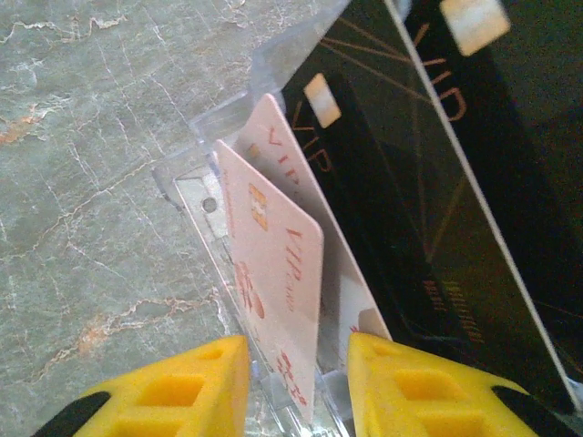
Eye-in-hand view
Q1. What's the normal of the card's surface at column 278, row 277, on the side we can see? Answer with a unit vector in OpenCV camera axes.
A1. x=-0.84, y=0.32, z=-0.43

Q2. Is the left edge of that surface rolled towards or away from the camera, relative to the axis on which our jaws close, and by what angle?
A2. Away by 57 degrees.

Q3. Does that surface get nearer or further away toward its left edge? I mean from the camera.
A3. Further away.

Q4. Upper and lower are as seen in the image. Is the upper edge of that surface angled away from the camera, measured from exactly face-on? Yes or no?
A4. No.

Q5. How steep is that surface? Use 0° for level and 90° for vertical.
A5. 61 degrees.

